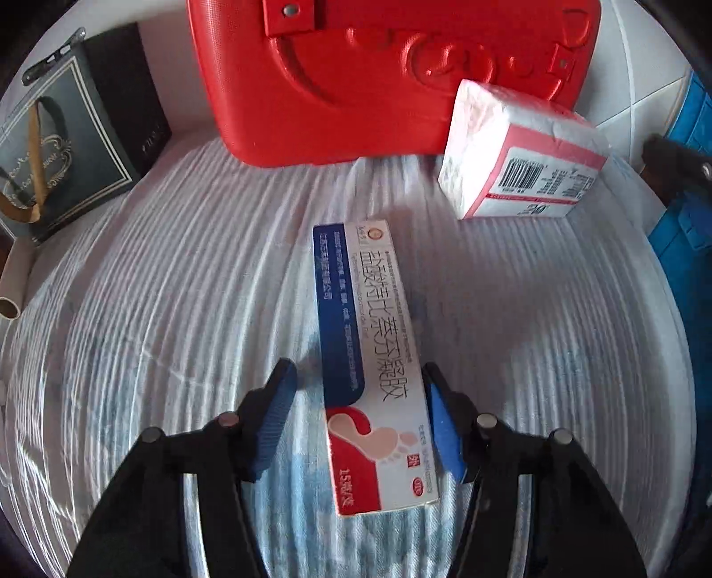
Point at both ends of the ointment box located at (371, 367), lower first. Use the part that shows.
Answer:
(388, 513) and (352, 220)
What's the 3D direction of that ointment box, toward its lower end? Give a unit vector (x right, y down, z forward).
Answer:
x=0.10, y=0.86, z=-0.50
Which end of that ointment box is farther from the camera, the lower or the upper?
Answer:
the upper end
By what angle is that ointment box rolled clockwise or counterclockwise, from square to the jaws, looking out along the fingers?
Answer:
8 degrees counterclockwise
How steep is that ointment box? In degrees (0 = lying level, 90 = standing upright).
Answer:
2 degrees
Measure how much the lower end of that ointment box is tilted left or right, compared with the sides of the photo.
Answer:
7 degrees right
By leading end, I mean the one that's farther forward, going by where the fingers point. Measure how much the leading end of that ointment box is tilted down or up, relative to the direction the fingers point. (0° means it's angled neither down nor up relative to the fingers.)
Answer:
47 degrees up
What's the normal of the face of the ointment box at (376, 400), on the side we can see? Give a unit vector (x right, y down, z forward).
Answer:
x=0.04, y=-0.50, z=-0.86
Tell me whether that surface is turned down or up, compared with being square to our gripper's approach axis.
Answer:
up
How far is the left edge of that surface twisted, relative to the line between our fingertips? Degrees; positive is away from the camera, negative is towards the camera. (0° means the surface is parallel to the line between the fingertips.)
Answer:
-1
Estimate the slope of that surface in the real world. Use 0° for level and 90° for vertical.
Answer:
2 degrees
